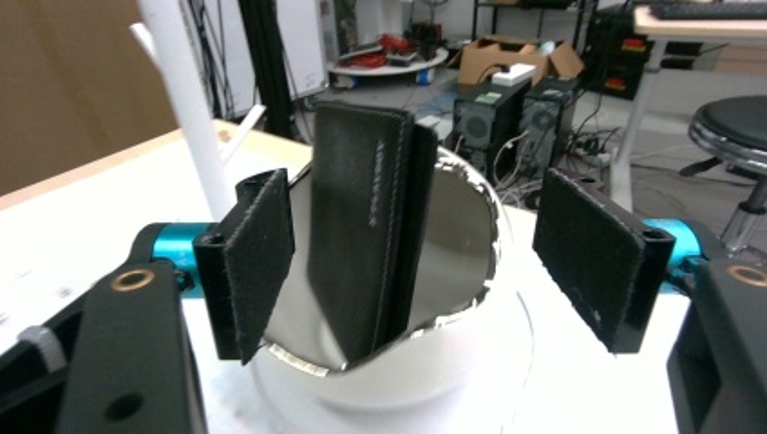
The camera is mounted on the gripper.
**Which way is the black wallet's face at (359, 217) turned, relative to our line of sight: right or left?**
Left.

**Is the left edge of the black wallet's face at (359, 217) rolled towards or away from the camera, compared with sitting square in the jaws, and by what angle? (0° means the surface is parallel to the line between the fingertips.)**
62° away from the camera.

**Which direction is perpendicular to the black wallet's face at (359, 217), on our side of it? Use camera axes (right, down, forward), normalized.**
x=-0.88, y=0.06, z=-0.47

